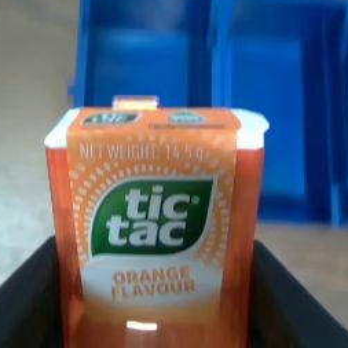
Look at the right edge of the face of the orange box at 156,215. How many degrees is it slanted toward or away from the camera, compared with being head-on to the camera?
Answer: 0 deg
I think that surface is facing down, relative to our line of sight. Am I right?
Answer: Yes
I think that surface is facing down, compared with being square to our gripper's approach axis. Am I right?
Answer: No
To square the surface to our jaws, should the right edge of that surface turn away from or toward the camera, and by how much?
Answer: Turn it 3 deg toward the camera
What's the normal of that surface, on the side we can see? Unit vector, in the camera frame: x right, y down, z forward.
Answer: x=0.04, y=0.39, z=-0.92
